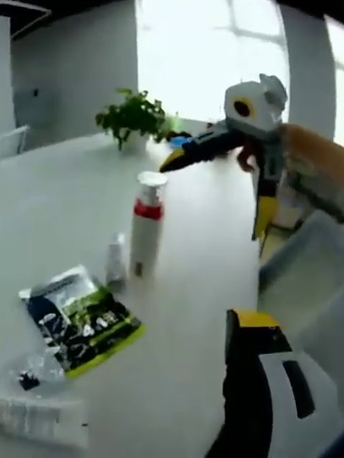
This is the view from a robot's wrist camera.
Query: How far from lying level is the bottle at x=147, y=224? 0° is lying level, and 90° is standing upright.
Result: 85°
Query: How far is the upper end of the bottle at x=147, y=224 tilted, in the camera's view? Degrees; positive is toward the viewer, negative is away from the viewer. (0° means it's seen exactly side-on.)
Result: 29
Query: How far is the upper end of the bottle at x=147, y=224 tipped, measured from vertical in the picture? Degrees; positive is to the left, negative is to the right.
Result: -8
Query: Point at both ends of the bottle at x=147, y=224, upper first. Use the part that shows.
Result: x=154, y=171 and x=139, y=276
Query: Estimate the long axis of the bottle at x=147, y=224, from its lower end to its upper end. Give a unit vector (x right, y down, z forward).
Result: (0.18, -0.87, -0.45)
